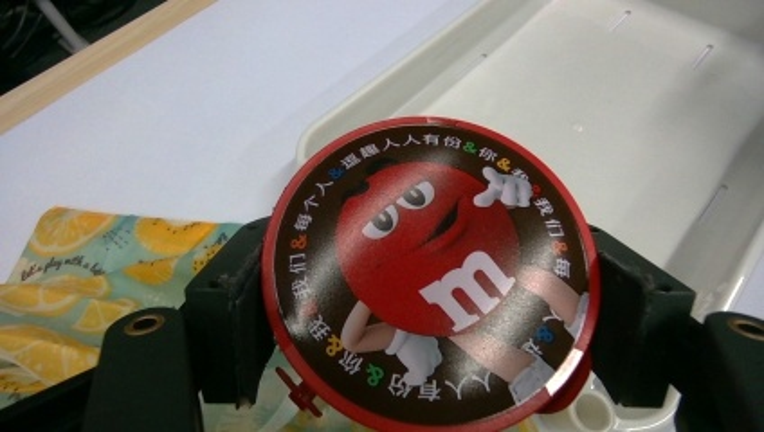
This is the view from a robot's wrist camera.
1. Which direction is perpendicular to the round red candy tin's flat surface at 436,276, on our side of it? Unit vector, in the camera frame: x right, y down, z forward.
(0.02, -0.40, -0.92)
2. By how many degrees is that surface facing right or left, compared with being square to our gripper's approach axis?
2 degrees right
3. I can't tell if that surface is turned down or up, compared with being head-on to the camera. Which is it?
up
